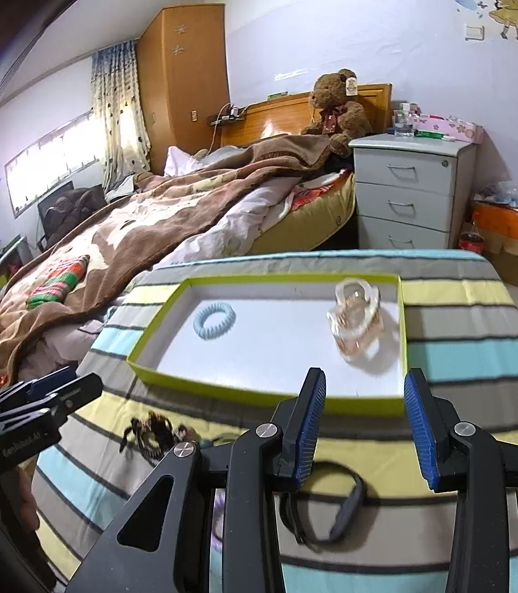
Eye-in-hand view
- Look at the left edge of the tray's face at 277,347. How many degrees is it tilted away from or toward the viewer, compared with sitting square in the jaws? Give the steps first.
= Normal (right, down, forward): [-0.26, -0.78, -0.58]
Line between the fingertips: [0.93, 0.00, -0.36]
Result: 2 deg away from the viewer
